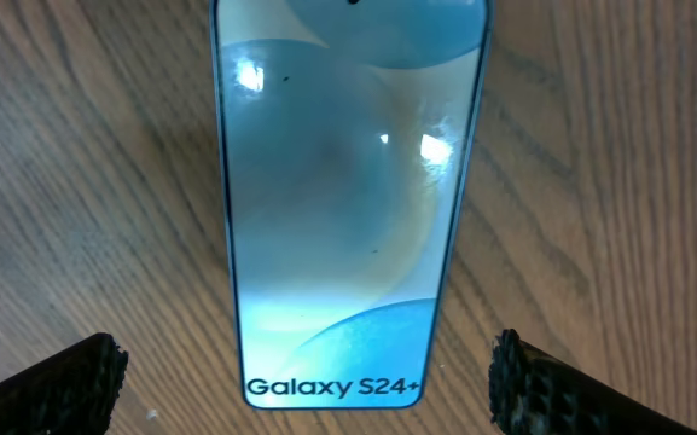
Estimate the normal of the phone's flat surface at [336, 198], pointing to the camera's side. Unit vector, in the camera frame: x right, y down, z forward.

x=0.12, y=0.40, z=-0.91

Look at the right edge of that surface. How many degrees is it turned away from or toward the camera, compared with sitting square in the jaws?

Away by 2°

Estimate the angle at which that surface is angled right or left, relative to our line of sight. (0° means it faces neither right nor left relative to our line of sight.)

Right by 5°

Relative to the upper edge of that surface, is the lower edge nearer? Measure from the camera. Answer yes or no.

No

